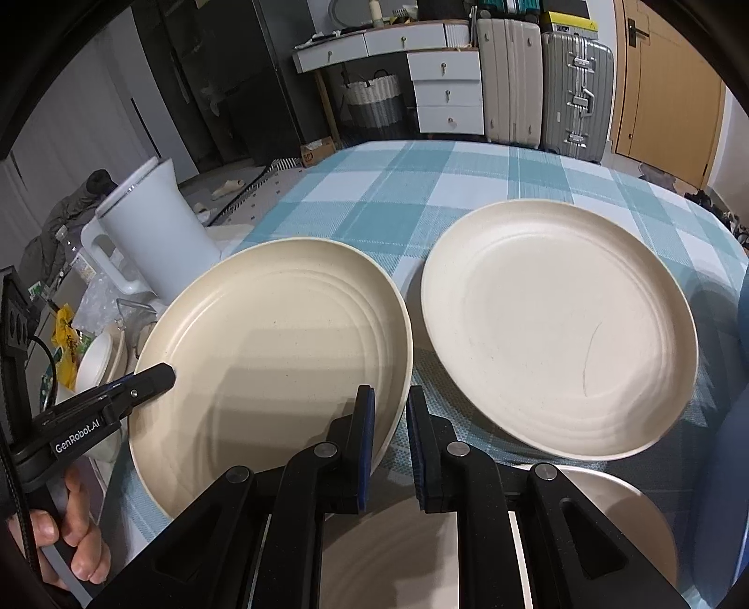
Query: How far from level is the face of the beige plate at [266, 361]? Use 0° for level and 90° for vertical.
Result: 1°.
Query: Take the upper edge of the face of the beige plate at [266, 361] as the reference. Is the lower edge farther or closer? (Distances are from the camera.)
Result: Closer.
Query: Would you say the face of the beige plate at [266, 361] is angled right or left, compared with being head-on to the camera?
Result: Left.
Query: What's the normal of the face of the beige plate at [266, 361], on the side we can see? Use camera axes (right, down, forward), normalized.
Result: (-0.19, -0.63, -0.75)
